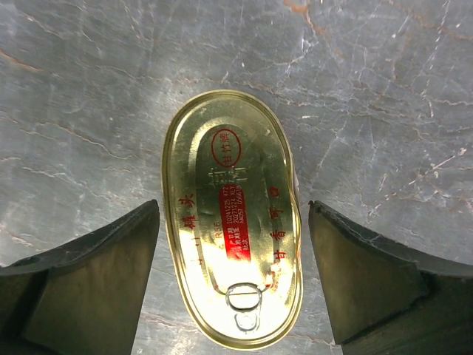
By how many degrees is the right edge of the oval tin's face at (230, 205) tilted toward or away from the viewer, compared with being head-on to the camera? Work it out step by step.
Normal (right, down, forward): x=-0.02, y=0.07, z=-1.00
Result: 2 deg toward.
